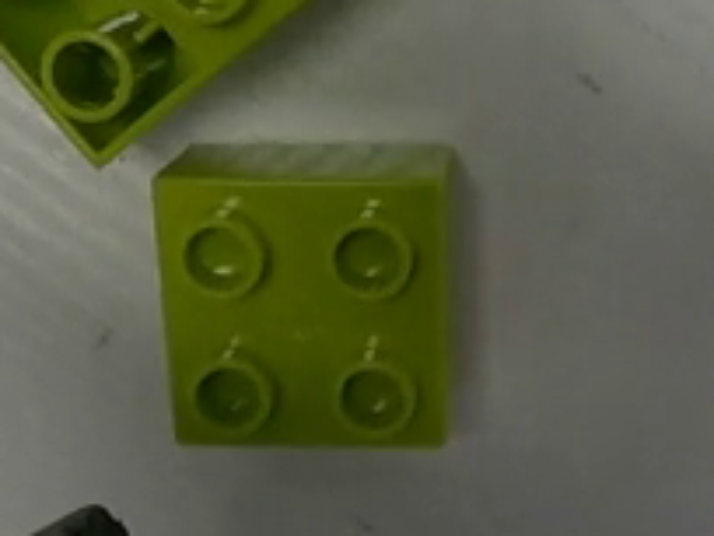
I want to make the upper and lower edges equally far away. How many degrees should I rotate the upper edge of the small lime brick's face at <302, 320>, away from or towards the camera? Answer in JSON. {"turn": "away", "degrees": 20}
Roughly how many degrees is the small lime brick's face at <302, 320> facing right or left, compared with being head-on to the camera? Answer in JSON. {"direction": "left", "degrees": 10}
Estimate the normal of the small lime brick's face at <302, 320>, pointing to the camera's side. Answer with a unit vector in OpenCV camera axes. [-0.12, 0.31, -0.94]
